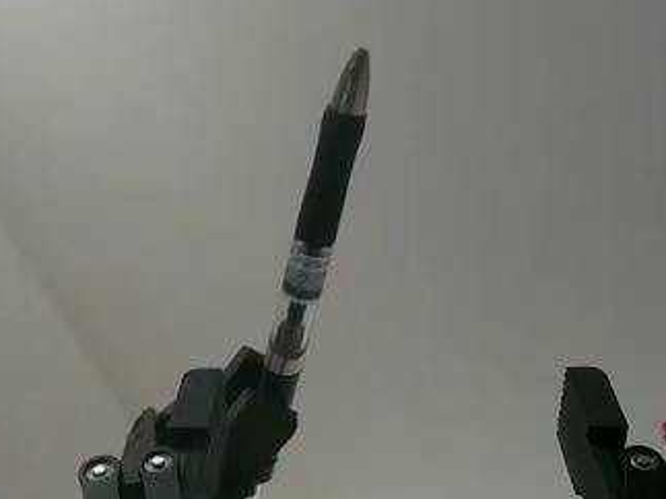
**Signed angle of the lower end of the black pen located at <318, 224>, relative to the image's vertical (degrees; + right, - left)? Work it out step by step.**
Ends: lower <274, 400>; upper <361, 49>
Result: -14

